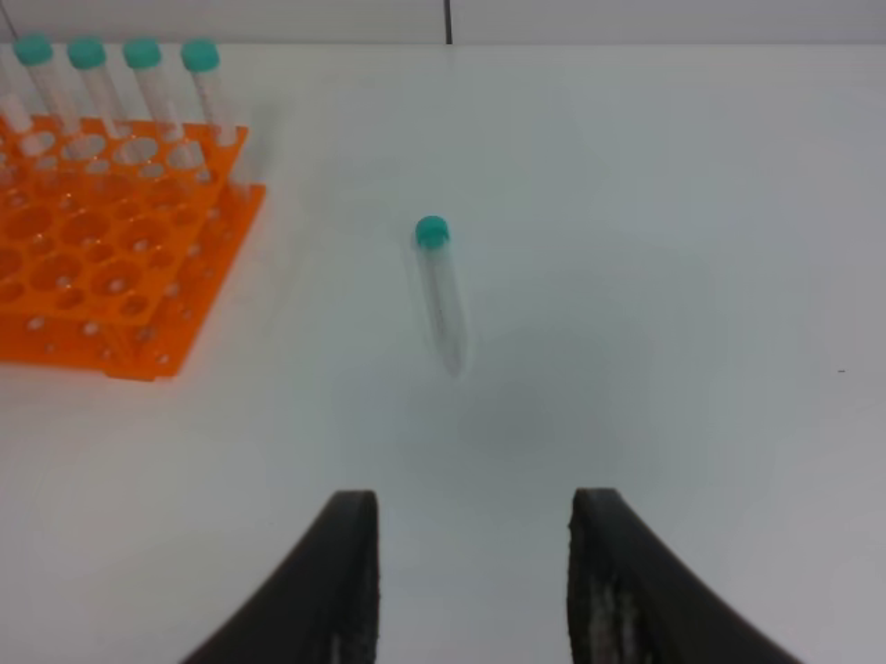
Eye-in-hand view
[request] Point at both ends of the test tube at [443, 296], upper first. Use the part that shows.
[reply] [428, 216] and [457, 375]
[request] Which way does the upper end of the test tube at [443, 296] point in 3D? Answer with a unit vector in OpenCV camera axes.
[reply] x=-0.14, y=-0.78, z=0.61
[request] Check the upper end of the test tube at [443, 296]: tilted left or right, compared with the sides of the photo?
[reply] left
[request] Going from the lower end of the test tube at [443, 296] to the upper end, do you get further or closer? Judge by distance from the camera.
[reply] further
